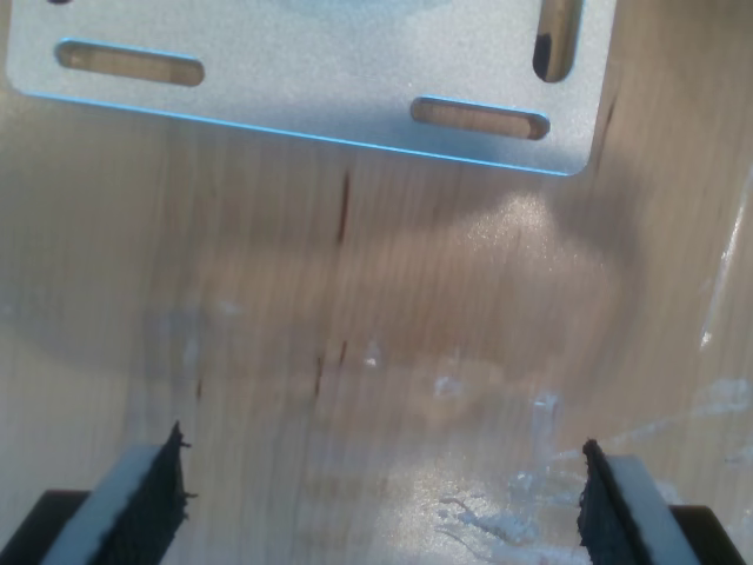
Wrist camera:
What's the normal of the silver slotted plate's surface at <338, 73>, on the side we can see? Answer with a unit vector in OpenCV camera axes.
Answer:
[0.03, 0.18, -0.98]
